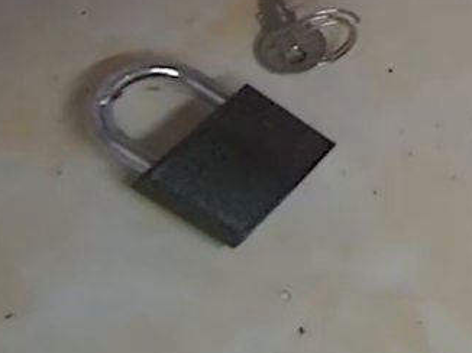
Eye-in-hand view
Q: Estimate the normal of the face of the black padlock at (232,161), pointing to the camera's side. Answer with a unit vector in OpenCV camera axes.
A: x=0.29, y=-0.32, z=-0.90
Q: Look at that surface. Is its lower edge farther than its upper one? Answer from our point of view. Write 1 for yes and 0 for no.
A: 0
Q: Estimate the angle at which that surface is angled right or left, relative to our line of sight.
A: 18° right
